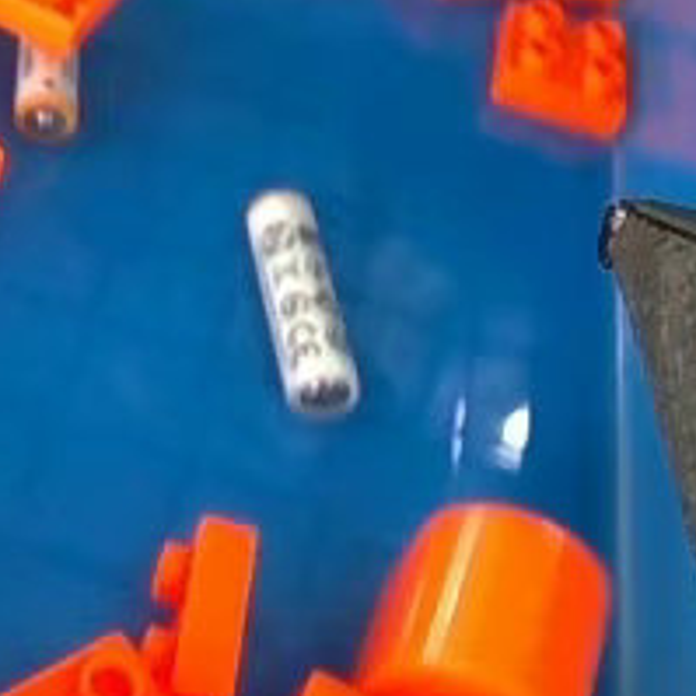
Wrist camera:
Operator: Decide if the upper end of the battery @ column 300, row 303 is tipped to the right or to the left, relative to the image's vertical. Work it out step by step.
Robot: Ends: upper column 270, row 191; lower column 330, row 418
Result: To the left.
